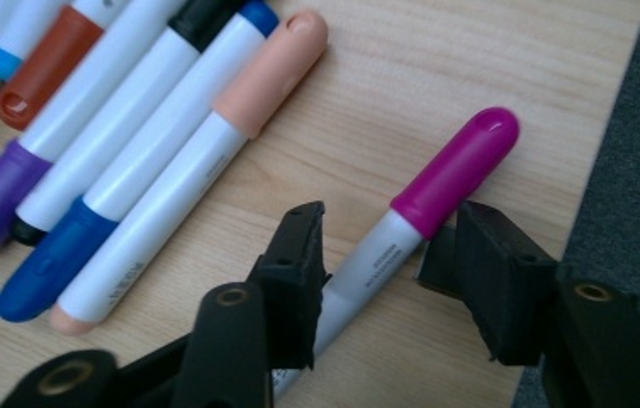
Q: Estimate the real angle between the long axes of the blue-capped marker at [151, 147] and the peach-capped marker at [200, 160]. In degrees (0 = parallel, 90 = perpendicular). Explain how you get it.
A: Ends: upper [267, 5]; lower [9, 320]
Axis, lower to upper (right, down, forward): [0.62, -0.79, -0.03]
Other ends: upper [319, 15]; lower [62, 332]
Other axis, lower to upper: [0.63, -0.78, -0.07]
Result: 2 deg
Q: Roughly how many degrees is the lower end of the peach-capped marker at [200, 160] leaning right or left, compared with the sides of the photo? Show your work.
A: Ends: lower [62, 332]; upper [319, 15]
Result: 39 deg left
